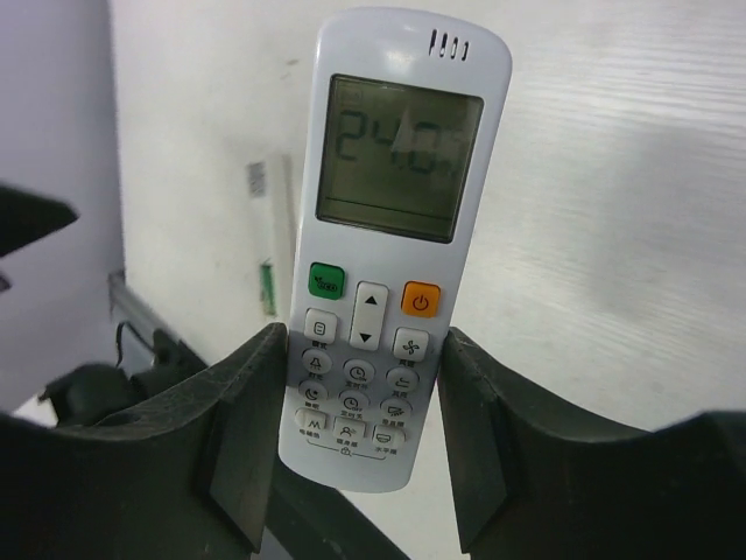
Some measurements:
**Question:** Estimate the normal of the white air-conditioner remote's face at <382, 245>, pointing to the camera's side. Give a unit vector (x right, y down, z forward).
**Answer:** (-0.10, 0.37, -0.92)

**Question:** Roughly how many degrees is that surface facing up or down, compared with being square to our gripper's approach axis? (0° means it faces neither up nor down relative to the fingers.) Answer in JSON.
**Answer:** {"direction": "up", "degrees": 28}

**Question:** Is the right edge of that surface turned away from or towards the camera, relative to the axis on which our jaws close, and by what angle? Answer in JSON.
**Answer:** {"direction": "towards", "degrees": 6}

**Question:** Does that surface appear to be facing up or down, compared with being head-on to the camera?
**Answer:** Down

